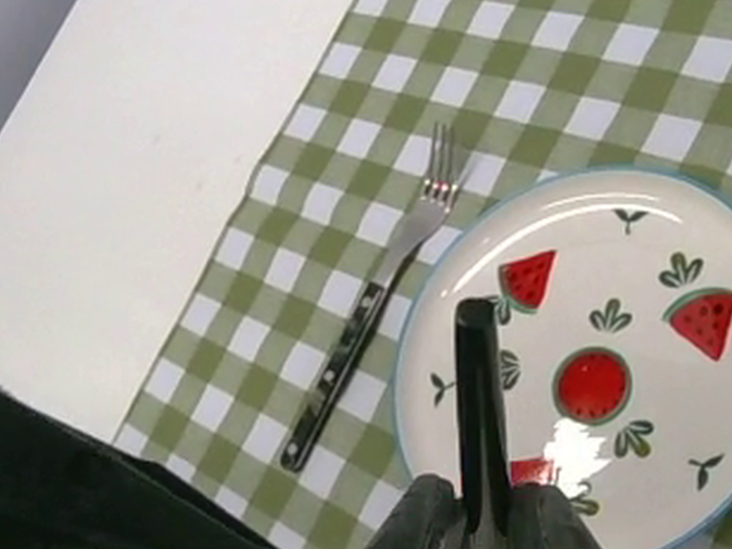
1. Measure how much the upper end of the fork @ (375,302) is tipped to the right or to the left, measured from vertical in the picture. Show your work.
Ends: upper (466,136); lower (284,467)
Result: Right by 29°.
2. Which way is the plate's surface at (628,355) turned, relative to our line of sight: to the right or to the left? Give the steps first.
Normal (right, down, forward): (-0.57, -0.38, -0.73)
Result: Left.
